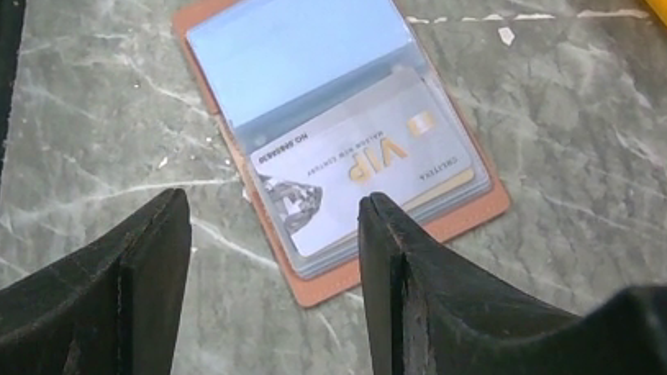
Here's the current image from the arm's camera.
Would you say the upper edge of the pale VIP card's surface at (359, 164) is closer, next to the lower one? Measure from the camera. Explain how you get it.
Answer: Normal (right, down, forward): [-0.12, -0.14, -0.98]
Result: nope
